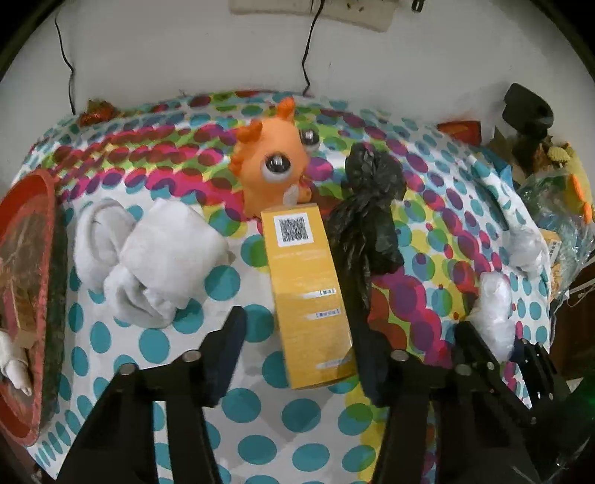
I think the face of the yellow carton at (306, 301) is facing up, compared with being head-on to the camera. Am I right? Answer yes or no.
yes
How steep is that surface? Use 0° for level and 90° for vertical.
5 degrees
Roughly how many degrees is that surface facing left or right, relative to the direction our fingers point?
right by 2 degrees
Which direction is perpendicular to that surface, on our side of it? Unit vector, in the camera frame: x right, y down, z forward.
(0.04, -0.43, -0.90)
